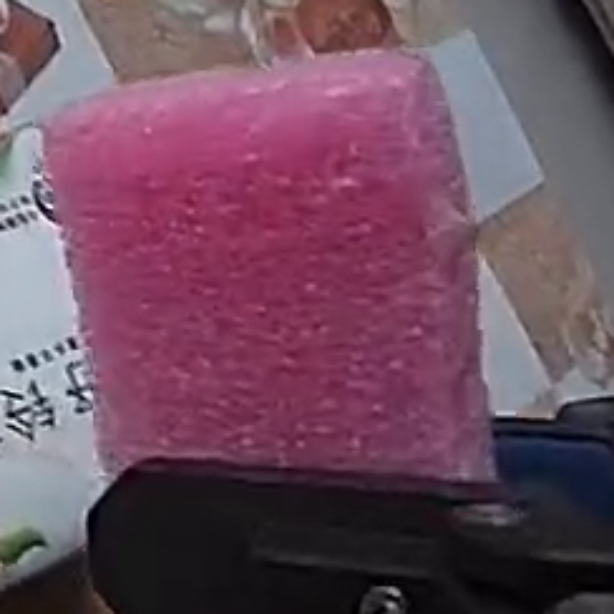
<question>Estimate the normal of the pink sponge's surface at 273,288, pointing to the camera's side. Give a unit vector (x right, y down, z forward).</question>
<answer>(-0.18, 0.21, -0.96)</answer>
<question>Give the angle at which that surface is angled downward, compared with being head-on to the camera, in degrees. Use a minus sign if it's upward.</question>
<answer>11</answer>
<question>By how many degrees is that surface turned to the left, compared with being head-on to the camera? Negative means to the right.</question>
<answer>12</answer>
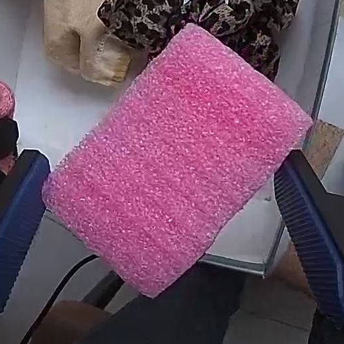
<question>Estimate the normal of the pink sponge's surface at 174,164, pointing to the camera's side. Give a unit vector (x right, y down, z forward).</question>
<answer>(-0.15, -0.01, -0.99)</answer>
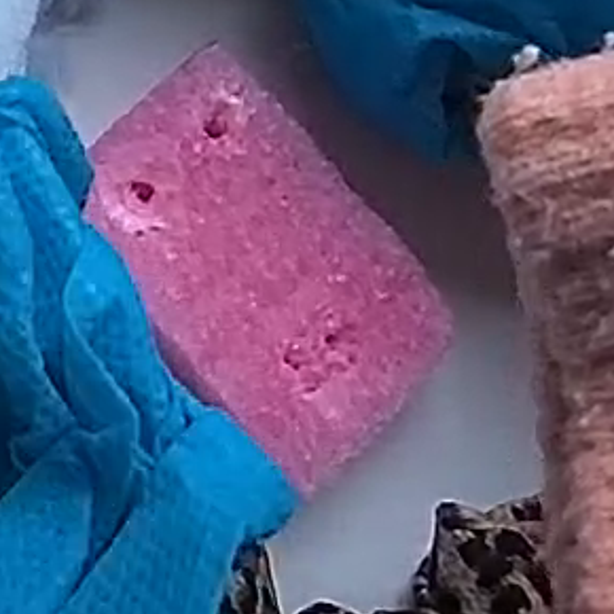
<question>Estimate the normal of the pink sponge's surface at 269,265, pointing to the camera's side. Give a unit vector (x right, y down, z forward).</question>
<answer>(0.36, -0.10, -0.93)</answer>
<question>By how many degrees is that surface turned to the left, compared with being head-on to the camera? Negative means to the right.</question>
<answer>-20</answer>
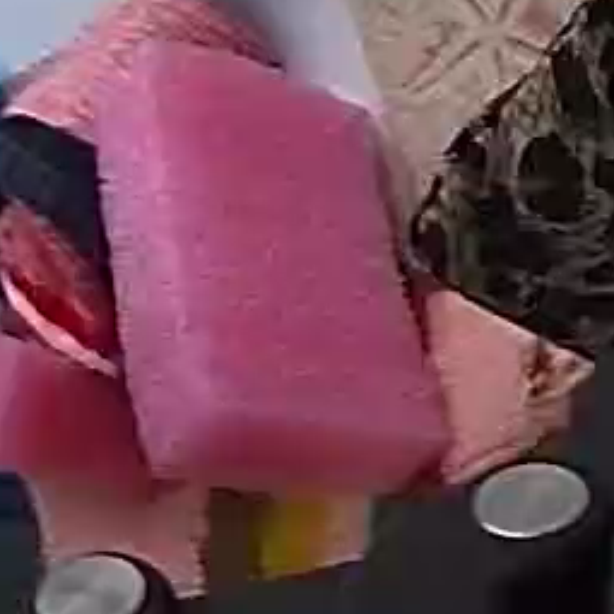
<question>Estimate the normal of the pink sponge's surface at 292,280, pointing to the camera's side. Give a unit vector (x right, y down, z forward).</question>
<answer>(0.44, -0.48, -0.75)</answer>
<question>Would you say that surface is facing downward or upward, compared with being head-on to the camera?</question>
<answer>up</answer>
